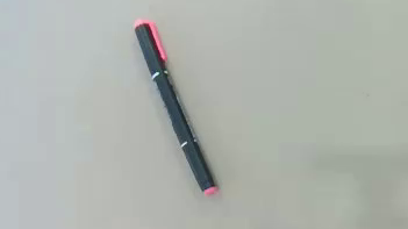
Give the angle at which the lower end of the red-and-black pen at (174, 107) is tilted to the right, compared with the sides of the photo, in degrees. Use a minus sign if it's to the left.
22
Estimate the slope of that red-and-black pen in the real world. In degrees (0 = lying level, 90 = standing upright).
0 deg
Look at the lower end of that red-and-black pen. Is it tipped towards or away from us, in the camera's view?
Towards us
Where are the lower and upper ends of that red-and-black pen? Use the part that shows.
(211, 194) and (141, 18)
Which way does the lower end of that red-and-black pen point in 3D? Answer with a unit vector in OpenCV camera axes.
[0.38, 0.86, -0.35]
